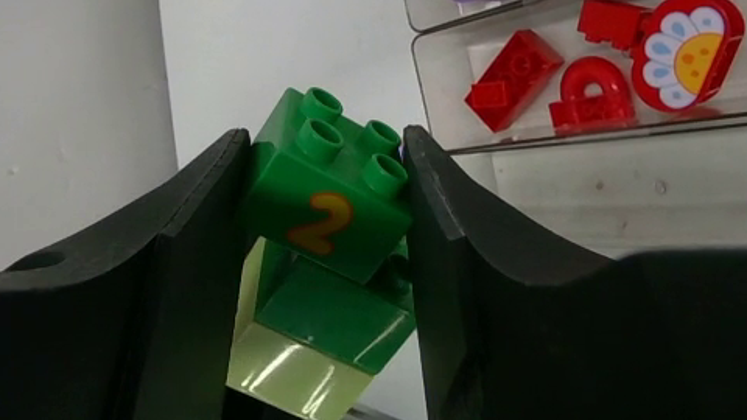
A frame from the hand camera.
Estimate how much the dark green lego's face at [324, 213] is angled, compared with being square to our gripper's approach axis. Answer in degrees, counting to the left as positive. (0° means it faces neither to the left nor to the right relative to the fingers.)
1
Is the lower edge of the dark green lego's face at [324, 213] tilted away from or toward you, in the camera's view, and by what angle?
33° away
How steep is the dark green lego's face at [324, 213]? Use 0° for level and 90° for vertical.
45°
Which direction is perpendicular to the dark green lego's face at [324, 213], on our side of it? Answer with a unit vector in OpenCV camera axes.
(0.01, 0.54, -0.84)
